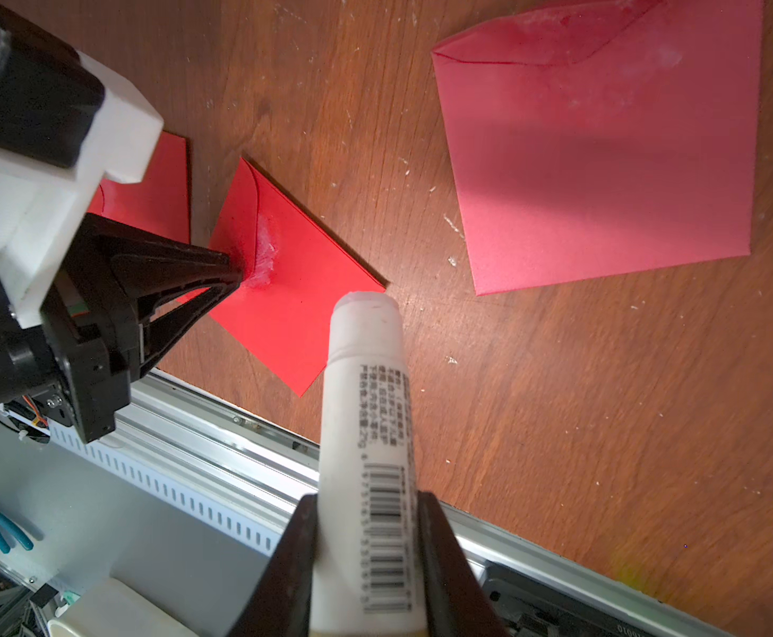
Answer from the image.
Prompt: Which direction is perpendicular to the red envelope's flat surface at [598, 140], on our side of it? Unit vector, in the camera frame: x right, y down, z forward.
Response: (-0.30, 0.38, -0.87)

